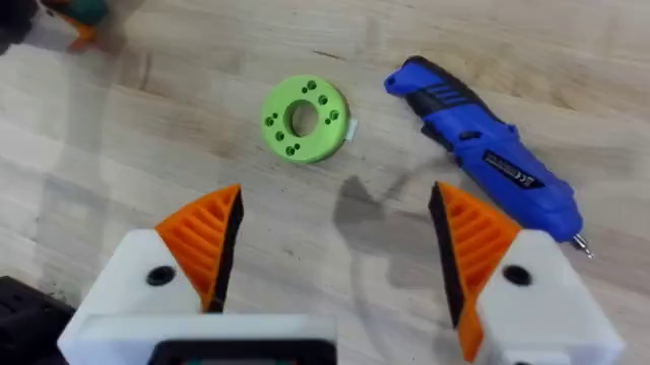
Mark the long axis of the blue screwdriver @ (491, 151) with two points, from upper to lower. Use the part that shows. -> (402, 62) and (594, 255)
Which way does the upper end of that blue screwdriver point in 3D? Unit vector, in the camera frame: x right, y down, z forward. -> x=-0.64, y=-0.74, z=0.17
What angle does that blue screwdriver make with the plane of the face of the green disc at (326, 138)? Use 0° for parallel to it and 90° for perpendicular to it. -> 0 degrees.
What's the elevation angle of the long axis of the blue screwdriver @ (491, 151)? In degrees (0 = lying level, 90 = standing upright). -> 1 degree.
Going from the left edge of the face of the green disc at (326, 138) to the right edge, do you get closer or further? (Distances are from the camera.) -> Closer.
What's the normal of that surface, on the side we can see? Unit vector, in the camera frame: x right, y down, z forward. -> x=-0.28, y=0.01, z=-0.96
